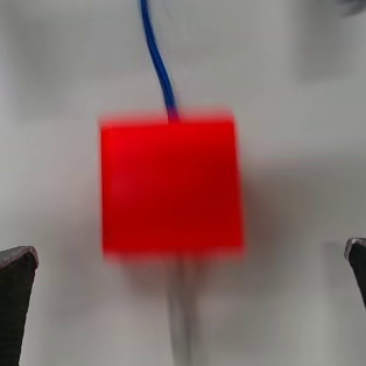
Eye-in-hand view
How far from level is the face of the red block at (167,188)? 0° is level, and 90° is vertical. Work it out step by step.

Normal (right, down, forward): [0.02, -0.13, -0.99]
Up: [0.04, -0.17, -0.98]
Result: 2°

